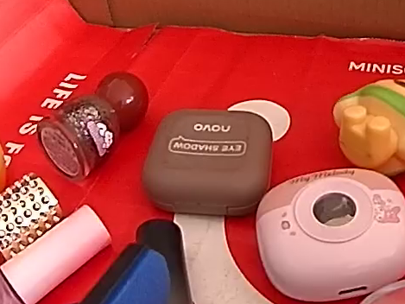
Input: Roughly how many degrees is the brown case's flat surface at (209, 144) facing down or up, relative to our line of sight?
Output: Up by 48 deg
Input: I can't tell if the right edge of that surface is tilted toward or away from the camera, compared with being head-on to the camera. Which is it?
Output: Toward
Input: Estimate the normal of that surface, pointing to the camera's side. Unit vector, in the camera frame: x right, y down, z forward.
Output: [-0.11, -0.73, -0.68]
